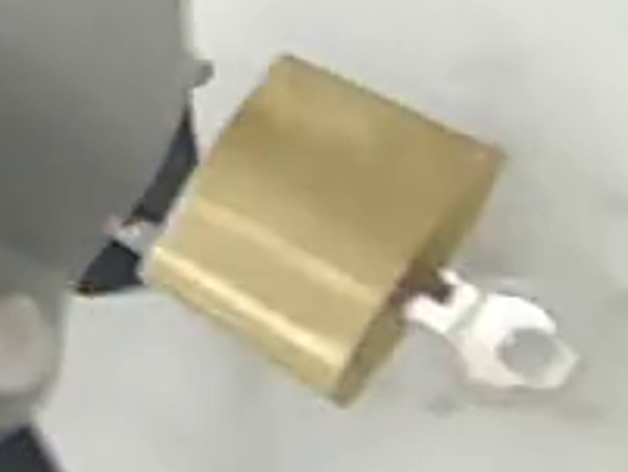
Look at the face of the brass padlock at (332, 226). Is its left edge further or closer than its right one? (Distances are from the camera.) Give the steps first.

Normal (right, down, forward): [-0.60, -0.13, -0.79]
Result: Further.

